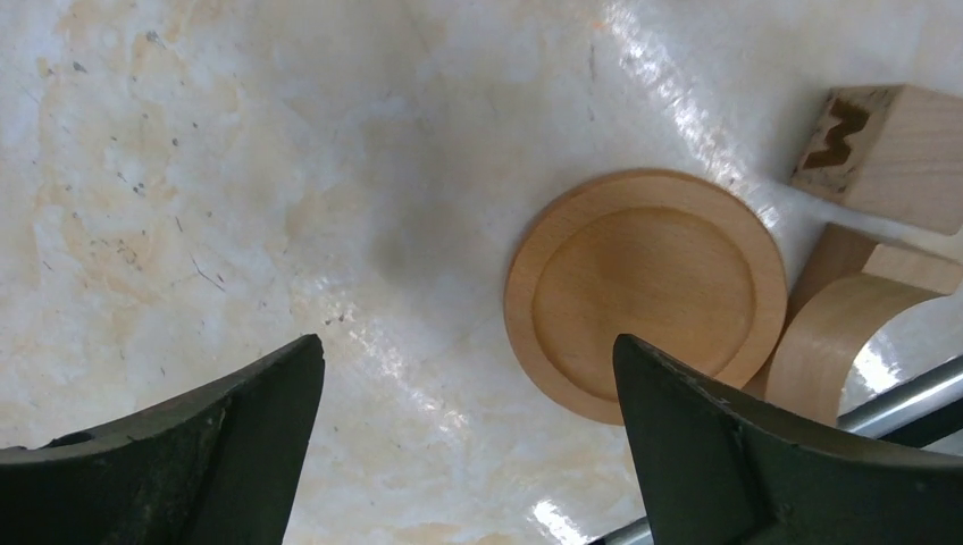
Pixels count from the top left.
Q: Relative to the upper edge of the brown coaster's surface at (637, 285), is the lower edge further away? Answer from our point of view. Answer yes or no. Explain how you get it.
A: Normal (right, down, forward): (-0.12, 0.33, -0.94)
Result: Yes
